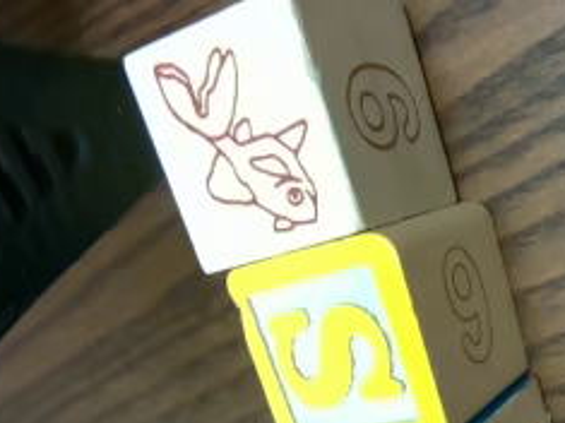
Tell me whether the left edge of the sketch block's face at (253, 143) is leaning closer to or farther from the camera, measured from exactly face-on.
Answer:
farther from the camera
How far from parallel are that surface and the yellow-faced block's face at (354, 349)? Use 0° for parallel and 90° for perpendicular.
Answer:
1°
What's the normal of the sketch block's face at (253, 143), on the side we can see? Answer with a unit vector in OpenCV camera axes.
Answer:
x=-0.58, y=0.14, z=-0.80
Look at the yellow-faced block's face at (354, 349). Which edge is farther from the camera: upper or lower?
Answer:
the lower edge
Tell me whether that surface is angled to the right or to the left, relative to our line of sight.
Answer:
to the left
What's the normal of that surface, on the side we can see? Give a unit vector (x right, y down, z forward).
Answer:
x=-0.58, y=0.13, z=-0.80
